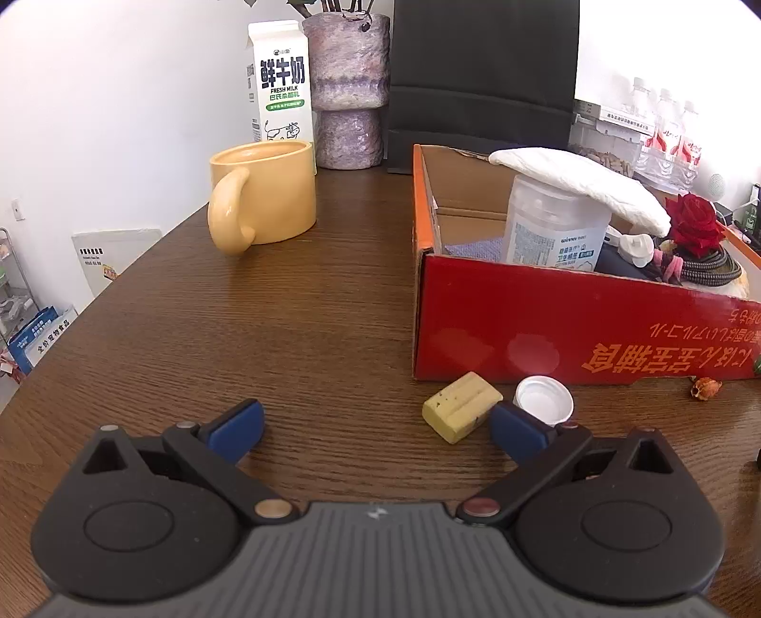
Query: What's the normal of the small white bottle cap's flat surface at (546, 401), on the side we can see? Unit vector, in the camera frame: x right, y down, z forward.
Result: (0.02, -0.77, -0.64)
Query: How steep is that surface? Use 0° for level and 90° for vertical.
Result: 3 degrees
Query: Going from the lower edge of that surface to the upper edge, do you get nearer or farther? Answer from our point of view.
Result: farther
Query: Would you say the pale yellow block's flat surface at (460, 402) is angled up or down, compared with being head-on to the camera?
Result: up
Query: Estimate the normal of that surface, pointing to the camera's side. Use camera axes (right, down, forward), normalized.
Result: (-0.01, -0.74, -0.67)
